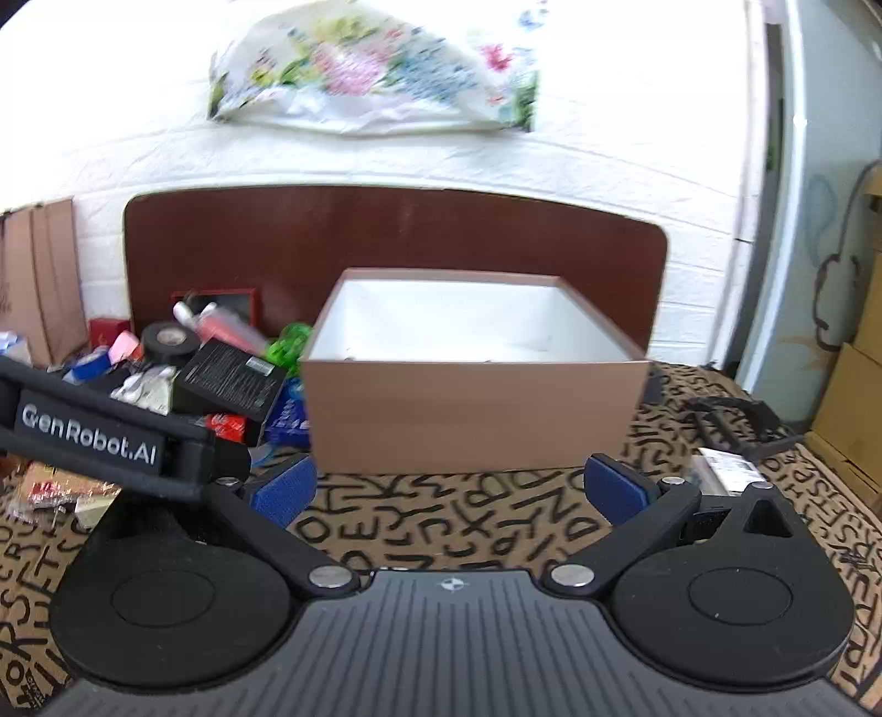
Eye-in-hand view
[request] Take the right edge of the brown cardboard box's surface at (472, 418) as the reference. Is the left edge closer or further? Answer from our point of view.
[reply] Closer
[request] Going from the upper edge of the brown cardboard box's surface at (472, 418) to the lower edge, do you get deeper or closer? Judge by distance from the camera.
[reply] Deeper
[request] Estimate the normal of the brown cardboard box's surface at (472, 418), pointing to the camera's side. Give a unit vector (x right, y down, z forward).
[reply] [0.08, 0.48, -0.87]
